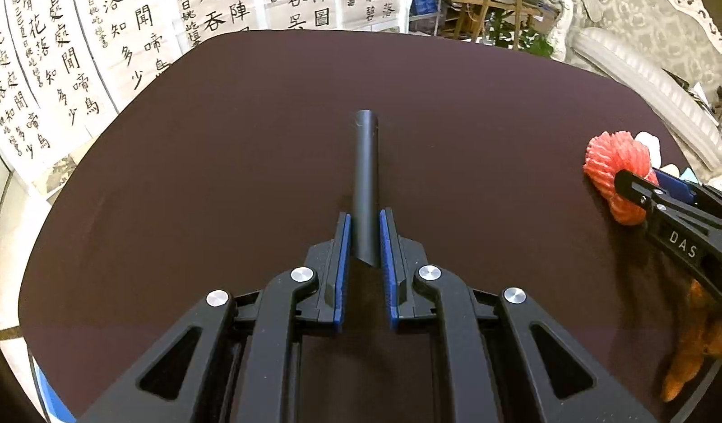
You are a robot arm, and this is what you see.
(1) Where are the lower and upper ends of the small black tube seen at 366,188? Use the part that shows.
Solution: 363,267 and 368,109
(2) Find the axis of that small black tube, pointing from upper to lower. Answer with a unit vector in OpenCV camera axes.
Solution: (-0.04, 0.89, -0.45)
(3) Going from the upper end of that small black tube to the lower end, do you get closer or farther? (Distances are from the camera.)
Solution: Closer.
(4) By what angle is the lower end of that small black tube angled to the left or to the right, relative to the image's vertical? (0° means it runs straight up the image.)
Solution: 2 deg to the left.
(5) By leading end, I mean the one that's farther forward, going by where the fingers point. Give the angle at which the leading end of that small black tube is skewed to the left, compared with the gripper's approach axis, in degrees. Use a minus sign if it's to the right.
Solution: -2
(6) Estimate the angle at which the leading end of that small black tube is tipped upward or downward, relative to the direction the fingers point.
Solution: 36 deg upward.
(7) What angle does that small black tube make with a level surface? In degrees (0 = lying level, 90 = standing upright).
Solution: 5 deg.
